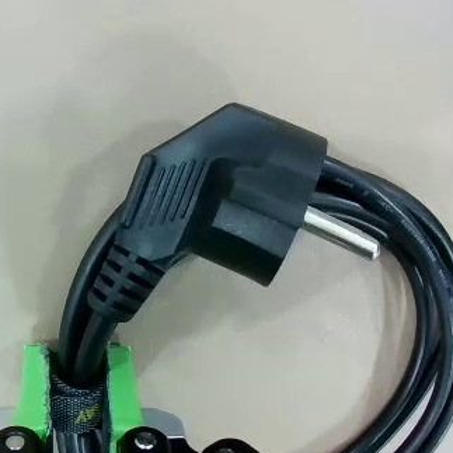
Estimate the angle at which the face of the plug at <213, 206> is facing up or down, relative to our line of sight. down by 10 degrees
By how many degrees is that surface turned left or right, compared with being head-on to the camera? right by 10 degrees
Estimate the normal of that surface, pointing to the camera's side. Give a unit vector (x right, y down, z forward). (0.20, 0.20, -0.96)
